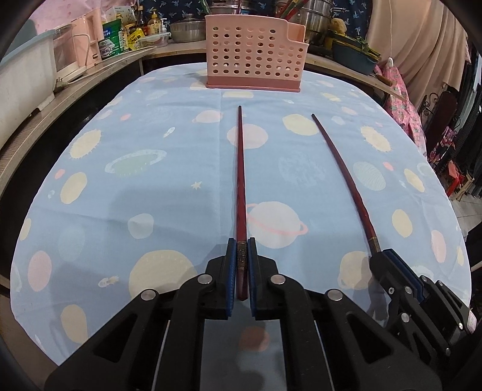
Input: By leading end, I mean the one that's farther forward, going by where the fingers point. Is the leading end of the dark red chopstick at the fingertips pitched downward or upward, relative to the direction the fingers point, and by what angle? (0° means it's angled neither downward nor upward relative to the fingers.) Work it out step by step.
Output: Ends: upper 239,105; lower 242,300
Axis, lower to upper (right, down, forward): x=-0.01, y=-0.80, z=0.60
Fingers: x=-0.01, y=-0.27, z=0.96
Result: 37° up
